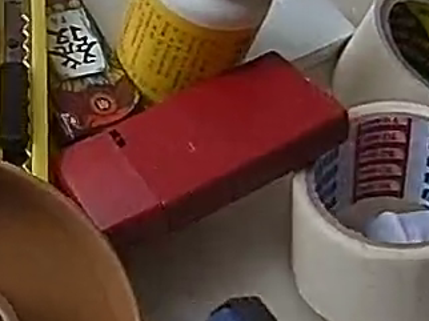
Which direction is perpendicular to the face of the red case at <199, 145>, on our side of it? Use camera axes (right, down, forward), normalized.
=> x=-0.08, y=-0.70, z=-0.71
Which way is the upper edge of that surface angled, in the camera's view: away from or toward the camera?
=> Away.
